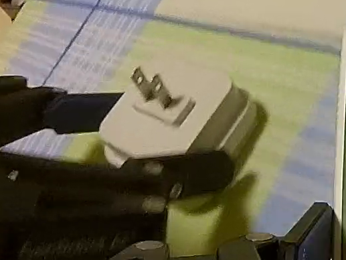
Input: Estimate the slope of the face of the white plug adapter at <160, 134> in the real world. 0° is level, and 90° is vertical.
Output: 14 degrees
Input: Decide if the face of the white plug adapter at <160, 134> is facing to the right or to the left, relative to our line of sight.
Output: to the left
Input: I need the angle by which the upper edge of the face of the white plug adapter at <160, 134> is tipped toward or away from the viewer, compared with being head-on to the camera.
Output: 42 degrees away from the viewer
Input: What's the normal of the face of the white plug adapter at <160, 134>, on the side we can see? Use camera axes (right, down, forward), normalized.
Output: (-0.37, -0.62, -0.69)
